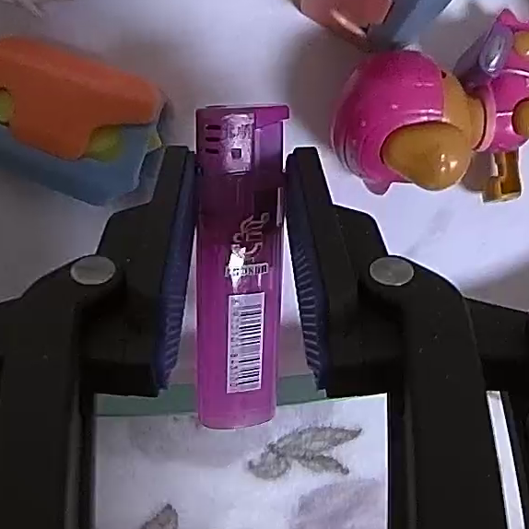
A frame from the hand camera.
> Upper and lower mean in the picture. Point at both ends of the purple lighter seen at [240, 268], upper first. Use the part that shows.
[248, 104] and [231, 428]
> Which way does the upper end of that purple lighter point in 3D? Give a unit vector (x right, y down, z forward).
[0.05, -0.93, -0.35]
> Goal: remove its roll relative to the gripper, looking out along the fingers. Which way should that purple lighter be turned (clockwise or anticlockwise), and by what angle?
turn it 3 degrees anticlockwise
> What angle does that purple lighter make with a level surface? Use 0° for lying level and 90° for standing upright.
12 degrees
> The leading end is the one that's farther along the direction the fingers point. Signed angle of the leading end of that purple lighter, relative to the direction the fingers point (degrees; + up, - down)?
71
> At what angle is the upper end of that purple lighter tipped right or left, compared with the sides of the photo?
3 degrees right
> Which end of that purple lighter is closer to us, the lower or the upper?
upper
